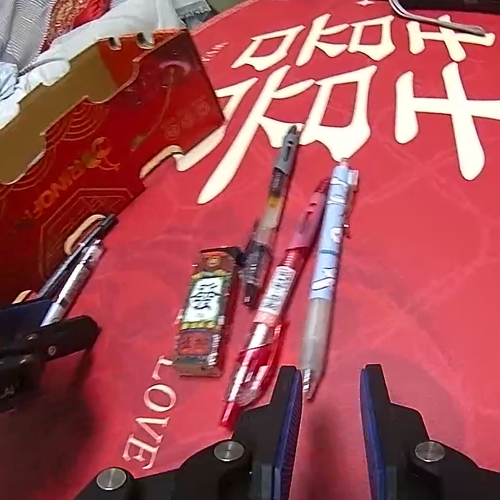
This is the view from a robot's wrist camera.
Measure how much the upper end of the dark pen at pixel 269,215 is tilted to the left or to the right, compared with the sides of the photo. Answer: Right by 16 degrees
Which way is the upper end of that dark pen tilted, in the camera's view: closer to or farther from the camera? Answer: Farther
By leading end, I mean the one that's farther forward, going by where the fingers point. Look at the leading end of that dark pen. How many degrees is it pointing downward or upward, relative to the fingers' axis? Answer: Up by 42 degrees
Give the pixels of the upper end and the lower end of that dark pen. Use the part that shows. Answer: 297,126 and 245,306
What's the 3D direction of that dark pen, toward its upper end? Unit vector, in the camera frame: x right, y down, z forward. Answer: x=0.23, y=-0.79, z=0.56
